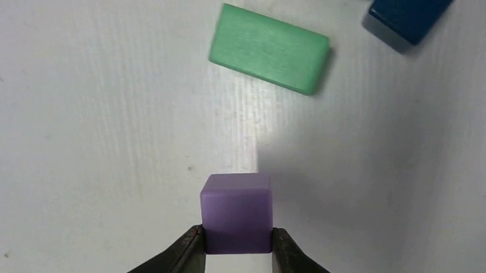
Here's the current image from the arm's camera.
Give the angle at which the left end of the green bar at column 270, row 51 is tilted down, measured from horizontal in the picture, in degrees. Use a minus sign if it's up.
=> -20
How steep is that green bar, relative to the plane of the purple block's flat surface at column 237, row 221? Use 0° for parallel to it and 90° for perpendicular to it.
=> 7 deg.
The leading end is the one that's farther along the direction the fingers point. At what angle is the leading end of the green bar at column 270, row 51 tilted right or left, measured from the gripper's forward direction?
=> 70 deg left.
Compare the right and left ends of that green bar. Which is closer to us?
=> The right end.
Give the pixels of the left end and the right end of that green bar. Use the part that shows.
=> column 215, row 30 and column 323, row 71
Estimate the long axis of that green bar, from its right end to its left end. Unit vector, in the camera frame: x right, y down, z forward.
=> x=-0.92, y=-0.36, z=0.17
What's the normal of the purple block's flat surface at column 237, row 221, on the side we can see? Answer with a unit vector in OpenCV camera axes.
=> x=-0.12, y=0.14, z=-0.98
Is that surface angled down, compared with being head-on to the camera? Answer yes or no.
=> Yes.
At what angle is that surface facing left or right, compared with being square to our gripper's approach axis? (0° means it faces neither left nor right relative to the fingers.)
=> 6 deg left.
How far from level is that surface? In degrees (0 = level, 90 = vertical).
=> 7 deg.
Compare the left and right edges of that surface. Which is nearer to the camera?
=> The right edge.
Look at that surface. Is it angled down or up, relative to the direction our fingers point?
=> Up.
